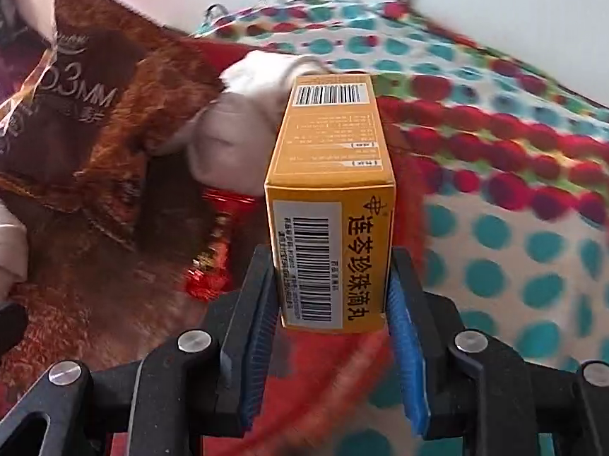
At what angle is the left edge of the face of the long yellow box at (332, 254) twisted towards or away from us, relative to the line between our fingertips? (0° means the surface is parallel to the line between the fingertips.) Away by 2 degrees
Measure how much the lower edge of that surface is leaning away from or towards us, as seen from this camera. Away by 41 degrees
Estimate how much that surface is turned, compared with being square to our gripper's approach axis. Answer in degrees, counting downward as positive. 13
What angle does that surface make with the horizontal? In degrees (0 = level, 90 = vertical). 74 degrees
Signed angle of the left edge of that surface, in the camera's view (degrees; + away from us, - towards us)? 2
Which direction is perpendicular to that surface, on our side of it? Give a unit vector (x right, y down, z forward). (-0.08, 0.61, -0.79)
